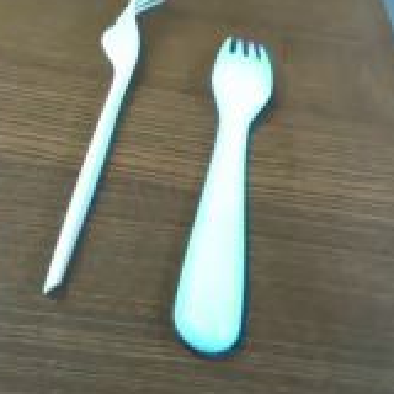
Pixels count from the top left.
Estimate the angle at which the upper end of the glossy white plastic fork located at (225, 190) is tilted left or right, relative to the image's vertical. right by 8 degrees
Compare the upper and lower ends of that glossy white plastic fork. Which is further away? upper
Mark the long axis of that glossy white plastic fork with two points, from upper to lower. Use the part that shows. (246, 40) and (202, 352)
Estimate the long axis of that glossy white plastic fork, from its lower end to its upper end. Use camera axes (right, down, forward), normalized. x=0.15, y=-0.75, z=0.64
